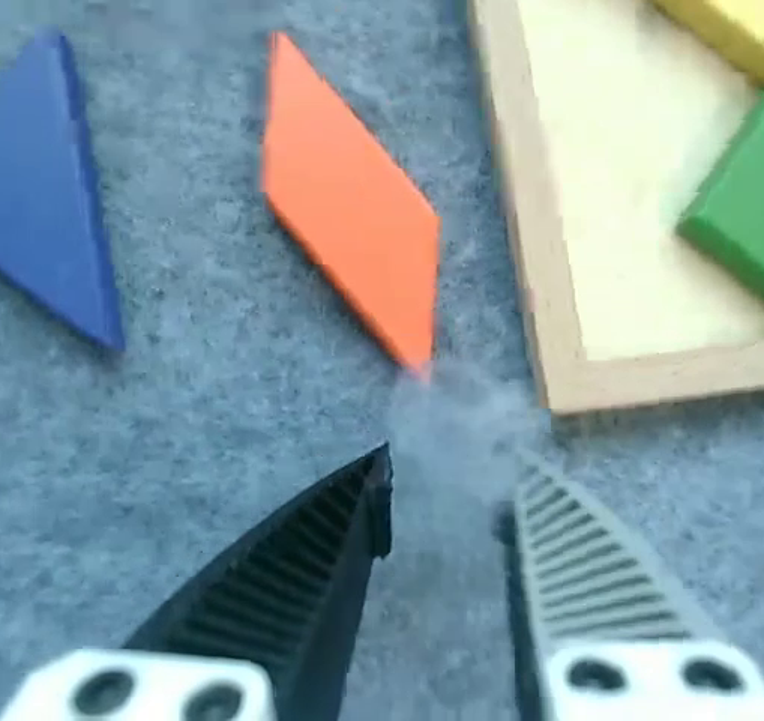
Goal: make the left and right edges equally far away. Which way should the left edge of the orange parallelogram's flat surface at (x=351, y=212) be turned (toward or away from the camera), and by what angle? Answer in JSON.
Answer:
{"turn": "away", "degrees": 2}
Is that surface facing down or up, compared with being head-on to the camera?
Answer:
up
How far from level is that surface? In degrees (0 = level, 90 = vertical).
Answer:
4°
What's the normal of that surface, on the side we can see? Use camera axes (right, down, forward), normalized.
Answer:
[0.07, -0.08, -0.99]
